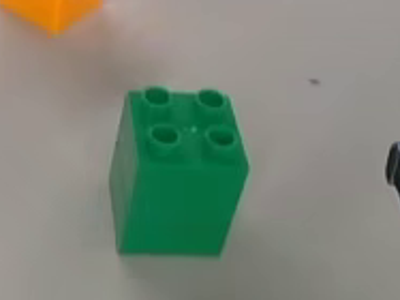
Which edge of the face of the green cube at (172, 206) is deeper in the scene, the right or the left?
right
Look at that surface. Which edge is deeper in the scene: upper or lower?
lower
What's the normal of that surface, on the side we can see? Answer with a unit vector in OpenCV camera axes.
(0.14, 0.66, -0.74)
